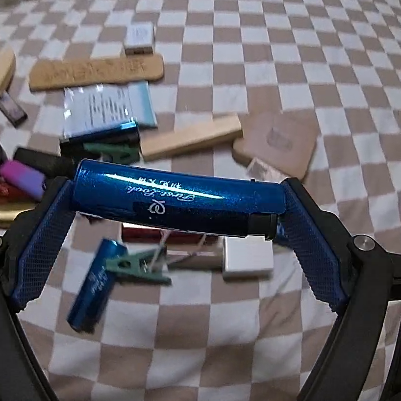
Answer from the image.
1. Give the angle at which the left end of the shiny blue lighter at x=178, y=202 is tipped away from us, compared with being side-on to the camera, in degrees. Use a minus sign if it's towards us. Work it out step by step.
Ends: left x=73, y=181; right x=284, y=213
Axis, right to left (right, down, forward): (-0.99, -0.14, -0.08)
Result: -1
